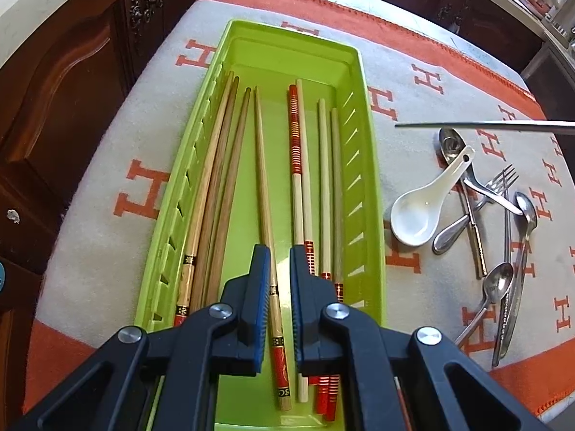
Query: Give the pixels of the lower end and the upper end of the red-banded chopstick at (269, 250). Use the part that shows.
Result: (285, 410) and (256, 87)
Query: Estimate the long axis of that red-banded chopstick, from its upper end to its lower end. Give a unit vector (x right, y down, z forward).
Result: (0.11, 0.93, -0.35)
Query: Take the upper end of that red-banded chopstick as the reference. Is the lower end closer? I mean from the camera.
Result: yes
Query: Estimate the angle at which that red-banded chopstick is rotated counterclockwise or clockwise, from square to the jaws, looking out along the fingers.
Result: counterclockwise by 8 degrees
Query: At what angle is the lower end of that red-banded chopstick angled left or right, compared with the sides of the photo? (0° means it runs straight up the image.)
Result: right by 5 degrees
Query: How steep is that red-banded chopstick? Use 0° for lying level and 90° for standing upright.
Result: 2 degrees
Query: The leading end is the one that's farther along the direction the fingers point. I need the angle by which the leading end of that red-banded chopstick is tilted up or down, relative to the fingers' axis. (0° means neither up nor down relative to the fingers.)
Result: up by 46 degrees
